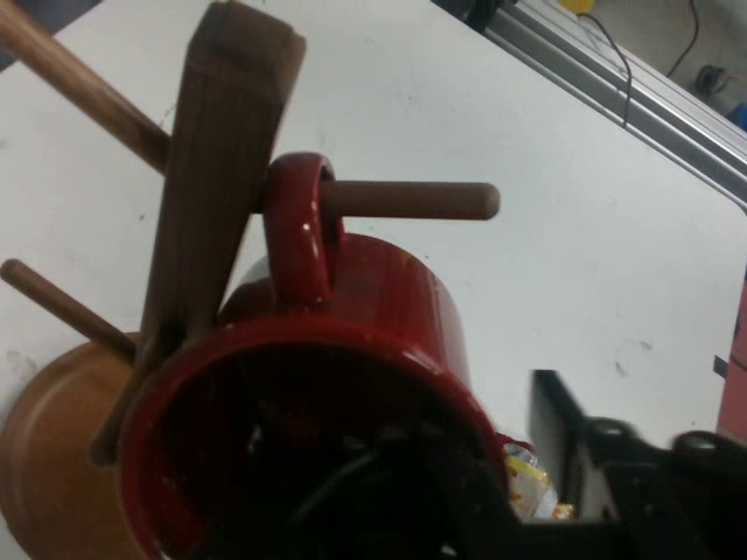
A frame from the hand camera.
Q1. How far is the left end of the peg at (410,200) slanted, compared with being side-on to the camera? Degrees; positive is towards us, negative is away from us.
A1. -10

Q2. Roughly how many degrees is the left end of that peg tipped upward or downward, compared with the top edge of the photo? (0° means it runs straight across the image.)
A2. 1 degree upward

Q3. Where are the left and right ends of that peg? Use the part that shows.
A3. (321,198) and (500,202)

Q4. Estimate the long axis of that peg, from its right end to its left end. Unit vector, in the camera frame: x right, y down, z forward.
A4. [-0.98, -0.05, 0.21]

